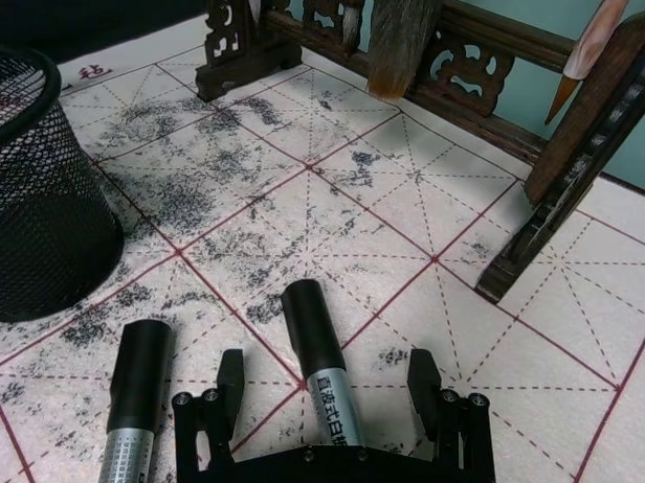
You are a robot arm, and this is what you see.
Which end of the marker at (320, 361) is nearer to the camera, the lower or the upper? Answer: The lower end.
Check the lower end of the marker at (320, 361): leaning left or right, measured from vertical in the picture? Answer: Right.
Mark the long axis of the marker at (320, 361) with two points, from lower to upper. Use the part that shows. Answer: (348, 449) and (295, 281)
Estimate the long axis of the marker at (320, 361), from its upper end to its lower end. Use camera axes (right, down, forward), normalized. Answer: (0.29, 0.76, -0.57)
